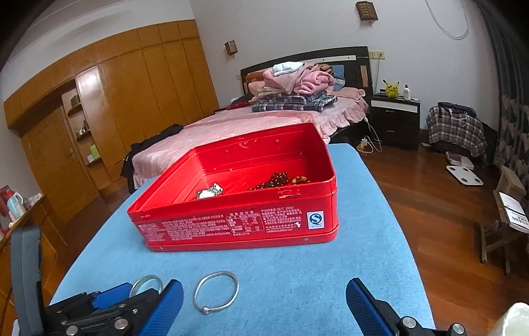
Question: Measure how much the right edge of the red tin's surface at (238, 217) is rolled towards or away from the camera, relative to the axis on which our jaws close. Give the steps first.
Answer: Normal (right, down, forward): [-0.12, 0.41, -0.90]
Line between the fingertips: [1.00, 0.00, 0.00]
Result: towards by 7 degrees

